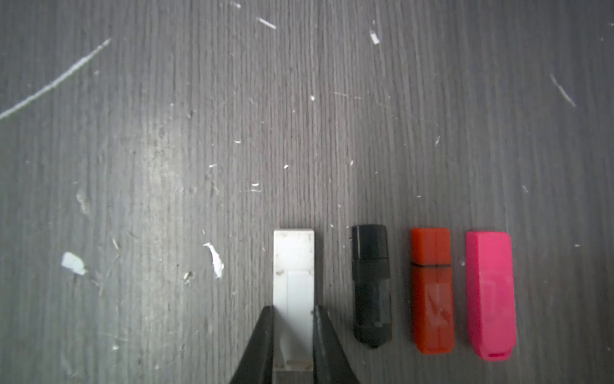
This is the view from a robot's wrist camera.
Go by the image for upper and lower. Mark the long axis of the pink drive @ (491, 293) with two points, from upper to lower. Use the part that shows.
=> (490, 231) and (492, 363)
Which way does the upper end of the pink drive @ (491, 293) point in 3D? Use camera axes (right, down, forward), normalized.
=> x=0.05, y=-0.99, z=0.09
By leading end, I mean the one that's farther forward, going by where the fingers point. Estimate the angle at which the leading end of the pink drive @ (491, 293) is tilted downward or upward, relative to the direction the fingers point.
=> up by 59°
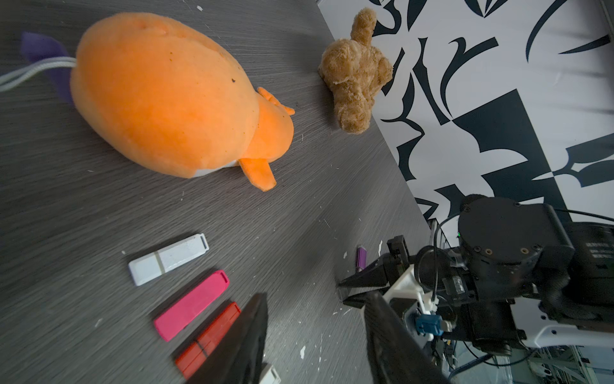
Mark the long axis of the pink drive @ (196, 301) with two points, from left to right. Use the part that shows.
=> (159, 333) and (226, 275)
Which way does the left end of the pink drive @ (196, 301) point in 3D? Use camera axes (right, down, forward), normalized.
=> x=-0.55, y=0.39, z=-0.74
